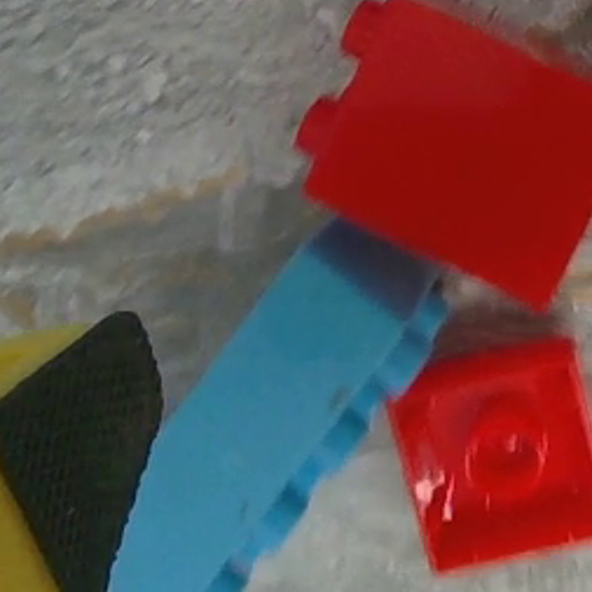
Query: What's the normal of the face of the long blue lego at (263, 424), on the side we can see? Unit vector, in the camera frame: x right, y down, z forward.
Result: [-0.32, 0.33, -0.89]
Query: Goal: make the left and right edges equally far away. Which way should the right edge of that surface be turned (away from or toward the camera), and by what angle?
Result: turn it 22° away from the camera
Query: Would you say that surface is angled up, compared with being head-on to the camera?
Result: nope
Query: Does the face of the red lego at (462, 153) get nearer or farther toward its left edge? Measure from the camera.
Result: farther
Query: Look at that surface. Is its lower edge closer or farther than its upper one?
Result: farther
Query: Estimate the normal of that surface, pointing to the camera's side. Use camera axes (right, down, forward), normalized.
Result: [-0.33, 0.32, -0.89]
